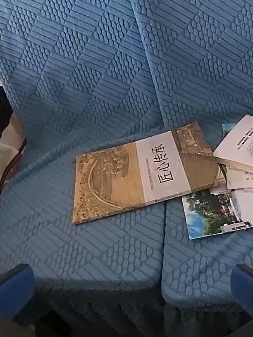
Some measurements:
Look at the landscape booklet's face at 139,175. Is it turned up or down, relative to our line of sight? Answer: up
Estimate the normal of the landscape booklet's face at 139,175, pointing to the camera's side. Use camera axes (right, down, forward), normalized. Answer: x=-0.29, y=-0.73, z=-0.62
